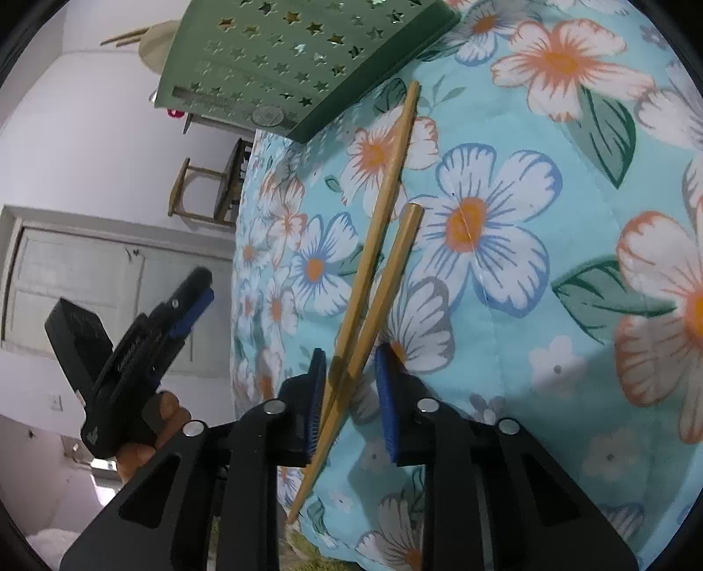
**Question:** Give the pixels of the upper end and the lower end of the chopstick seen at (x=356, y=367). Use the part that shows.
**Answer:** (x=415, y=204) and (x=288, y=523)

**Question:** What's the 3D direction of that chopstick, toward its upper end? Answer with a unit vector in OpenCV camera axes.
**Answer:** x=0.32, y=-0.93, z=-0.19

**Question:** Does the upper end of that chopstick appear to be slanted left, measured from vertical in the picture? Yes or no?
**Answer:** no

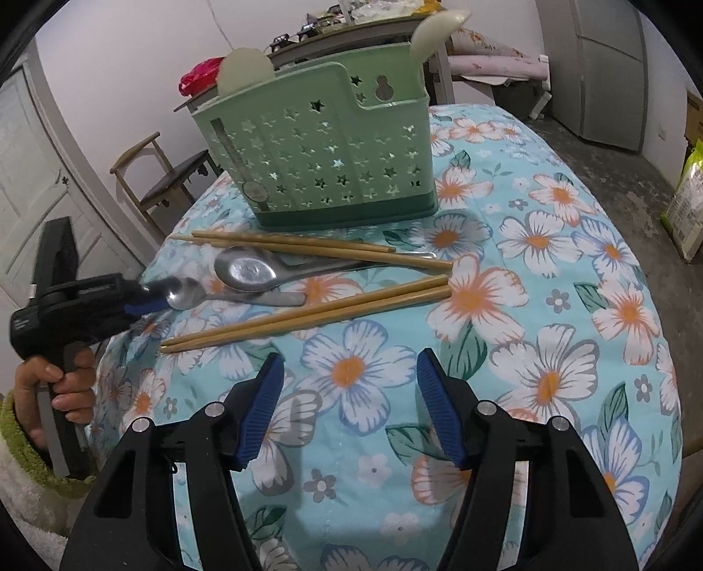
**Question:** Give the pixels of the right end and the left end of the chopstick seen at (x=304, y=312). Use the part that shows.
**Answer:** (x=448, y=278) and (x=160, y=343)

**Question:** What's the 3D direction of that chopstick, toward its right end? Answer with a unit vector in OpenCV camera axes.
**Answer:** x=0.97, y=-0.23, z=-0.11

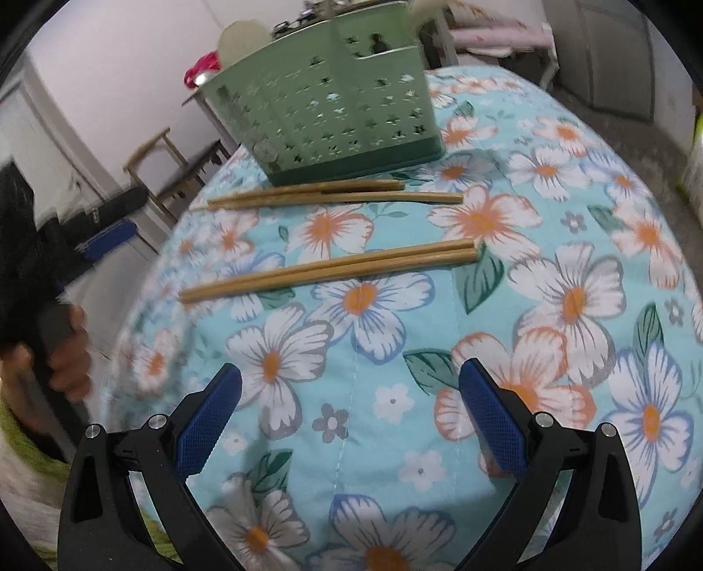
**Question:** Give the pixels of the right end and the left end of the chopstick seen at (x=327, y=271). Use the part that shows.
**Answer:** (x=476, y=249) and (x=179, y=297)

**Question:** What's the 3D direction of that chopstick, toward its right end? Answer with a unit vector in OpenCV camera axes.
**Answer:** x=0.94, y=-0.13, z=-0.32

